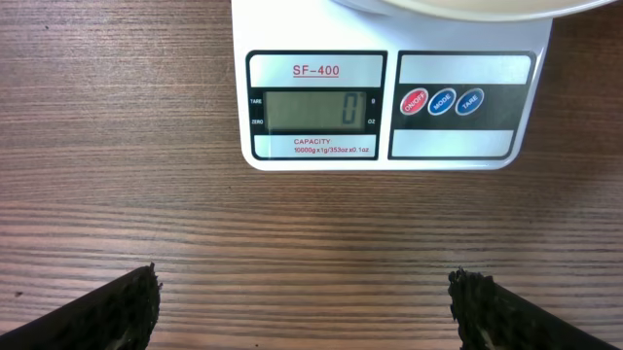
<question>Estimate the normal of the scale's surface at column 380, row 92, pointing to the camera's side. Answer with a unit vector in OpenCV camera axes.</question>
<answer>(0.03, 0.37, -0.93)</answer>
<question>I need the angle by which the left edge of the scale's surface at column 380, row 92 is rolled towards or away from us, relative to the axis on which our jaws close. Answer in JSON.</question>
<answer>{"direction": "towards", "degrees": 2}</answer>
